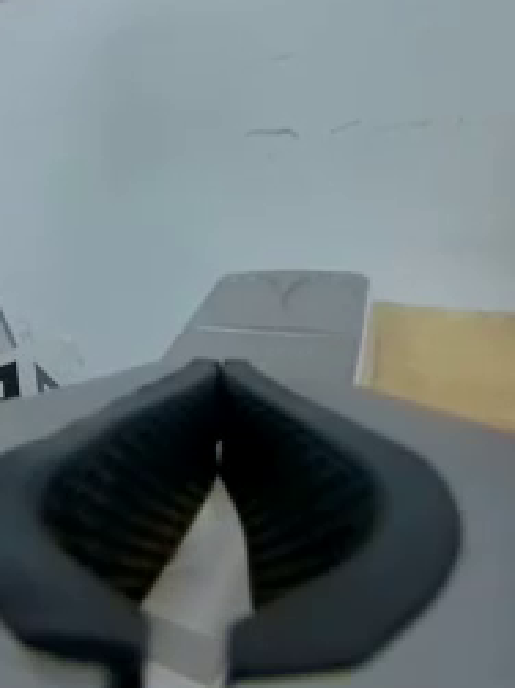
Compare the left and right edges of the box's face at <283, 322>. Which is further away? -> Left.
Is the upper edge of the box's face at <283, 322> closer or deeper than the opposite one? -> Deeper.
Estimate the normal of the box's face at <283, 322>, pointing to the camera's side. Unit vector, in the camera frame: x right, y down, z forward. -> (-0.20, -0.75, -0.63)
